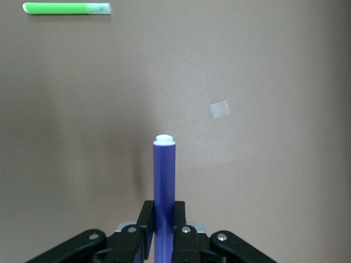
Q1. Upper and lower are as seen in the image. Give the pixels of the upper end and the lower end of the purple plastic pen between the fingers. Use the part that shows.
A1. [163, 135] and [164, 262]

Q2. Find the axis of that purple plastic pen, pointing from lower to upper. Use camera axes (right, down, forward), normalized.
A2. x=-0.01, y=-1.00, z=0.01

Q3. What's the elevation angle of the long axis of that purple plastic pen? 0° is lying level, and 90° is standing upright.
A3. 3°.

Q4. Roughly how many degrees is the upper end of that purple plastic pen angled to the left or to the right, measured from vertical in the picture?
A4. 1° to the left.

